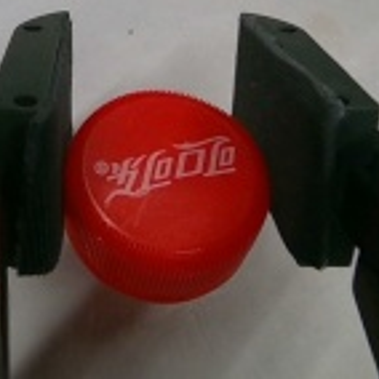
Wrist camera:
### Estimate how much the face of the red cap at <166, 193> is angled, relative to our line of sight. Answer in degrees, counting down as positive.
-24

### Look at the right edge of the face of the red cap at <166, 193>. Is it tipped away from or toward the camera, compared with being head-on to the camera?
Away from the camera

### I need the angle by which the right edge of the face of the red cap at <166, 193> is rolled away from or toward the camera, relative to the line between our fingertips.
Away from the camera by 6 degrees

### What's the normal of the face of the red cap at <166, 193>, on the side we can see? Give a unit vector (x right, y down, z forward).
[0.21, -0.41, -0.89]

